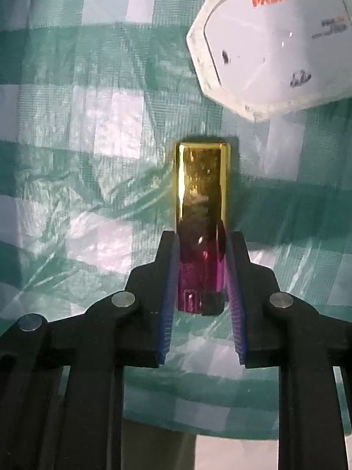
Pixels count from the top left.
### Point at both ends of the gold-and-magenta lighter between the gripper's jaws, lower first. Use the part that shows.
column 201, row 315 and column 203, row 141

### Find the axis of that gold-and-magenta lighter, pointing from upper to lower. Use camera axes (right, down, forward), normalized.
x=0.00, y=0.95, z=0.30

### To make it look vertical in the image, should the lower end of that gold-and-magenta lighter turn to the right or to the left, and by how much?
Turn it to the right by 1 degree

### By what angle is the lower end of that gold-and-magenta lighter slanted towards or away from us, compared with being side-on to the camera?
Away from us by 18 degrees

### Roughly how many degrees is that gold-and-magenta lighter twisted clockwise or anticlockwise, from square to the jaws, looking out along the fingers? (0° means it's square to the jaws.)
Clockwise by 1 degree

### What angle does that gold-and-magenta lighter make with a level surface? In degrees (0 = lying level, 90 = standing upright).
5 degrees

